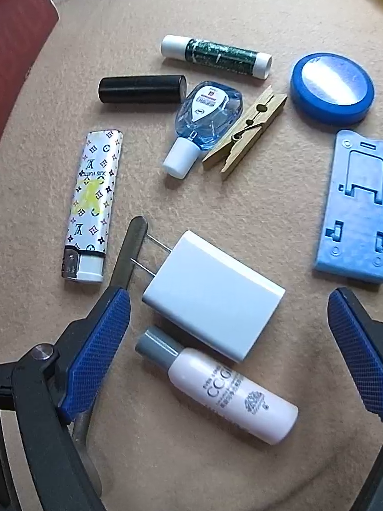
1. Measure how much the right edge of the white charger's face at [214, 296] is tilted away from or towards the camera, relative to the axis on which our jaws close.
towards the camera by 2°
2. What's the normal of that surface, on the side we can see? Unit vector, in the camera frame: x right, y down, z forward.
[-0.15, -0.18, -0.97]
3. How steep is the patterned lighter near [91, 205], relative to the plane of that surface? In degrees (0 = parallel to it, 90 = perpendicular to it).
0°
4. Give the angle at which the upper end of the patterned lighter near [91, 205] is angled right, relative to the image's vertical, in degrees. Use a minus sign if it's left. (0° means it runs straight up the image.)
10
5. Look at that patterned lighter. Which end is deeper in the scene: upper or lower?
the upper end
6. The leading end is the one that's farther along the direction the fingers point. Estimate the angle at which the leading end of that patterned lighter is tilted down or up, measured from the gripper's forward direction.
up by 56°
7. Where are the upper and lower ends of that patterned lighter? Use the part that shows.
[107, 127] and [80, 283]
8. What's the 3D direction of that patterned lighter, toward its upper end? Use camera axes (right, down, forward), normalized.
[0.06, -0.98, 0.18]
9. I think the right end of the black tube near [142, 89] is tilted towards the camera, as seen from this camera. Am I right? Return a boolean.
true
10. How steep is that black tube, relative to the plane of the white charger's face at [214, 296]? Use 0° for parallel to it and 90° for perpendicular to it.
0°
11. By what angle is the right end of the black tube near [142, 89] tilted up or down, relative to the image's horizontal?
up by 1°
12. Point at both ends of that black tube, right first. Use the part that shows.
[186, 90] and [98, 91]
